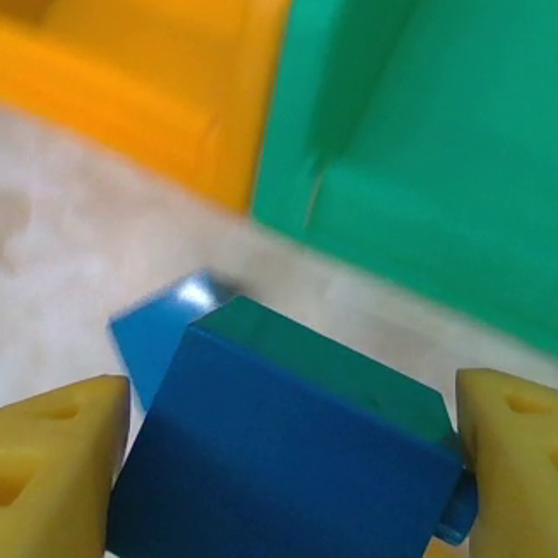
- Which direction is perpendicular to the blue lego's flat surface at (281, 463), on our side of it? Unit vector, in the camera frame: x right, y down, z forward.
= x=-0.12, y=0.14, z=-0.98
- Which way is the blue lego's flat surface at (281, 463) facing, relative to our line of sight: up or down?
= down
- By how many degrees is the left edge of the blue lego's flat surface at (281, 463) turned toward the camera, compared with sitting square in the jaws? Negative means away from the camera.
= -7
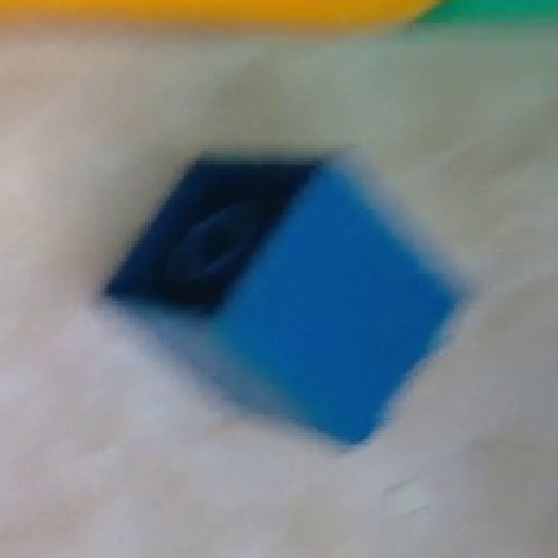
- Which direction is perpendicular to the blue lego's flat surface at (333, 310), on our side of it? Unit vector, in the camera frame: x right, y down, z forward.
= x=0.65, y=0.12, z=-0.75
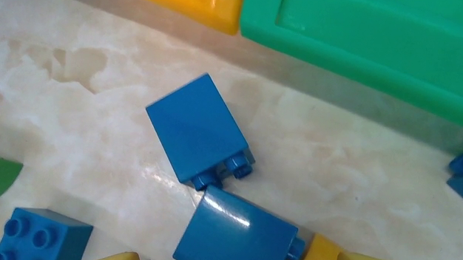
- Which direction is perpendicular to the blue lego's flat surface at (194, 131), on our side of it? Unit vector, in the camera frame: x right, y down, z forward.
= x=-0.17, y=-0.31, z=-0.94
